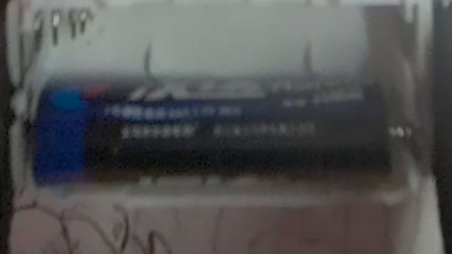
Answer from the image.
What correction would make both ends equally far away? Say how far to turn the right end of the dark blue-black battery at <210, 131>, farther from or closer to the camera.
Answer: 0 deg
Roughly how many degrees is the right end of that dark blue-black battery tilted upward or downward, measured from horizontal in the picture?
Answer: 0 deg
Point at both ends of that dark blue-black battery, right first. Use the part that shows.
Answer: <390, 131> and <30, 131>
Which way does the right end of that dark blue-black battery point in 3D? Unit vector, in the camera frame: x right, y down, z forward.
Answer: x=1.00, y=0.00, z=0.01
